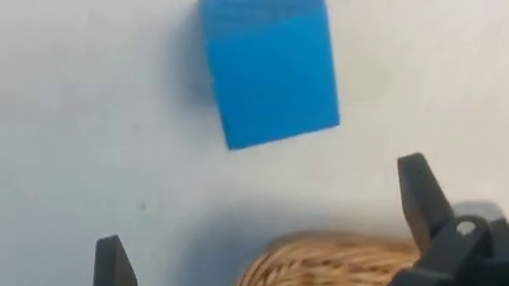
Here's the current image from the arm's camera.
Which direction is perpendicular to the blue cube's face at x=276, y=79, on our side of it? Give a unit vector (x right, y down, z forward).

(0.09, 0.41, -0.91)

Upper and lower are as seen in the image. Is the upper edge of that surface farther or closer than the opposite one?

closer

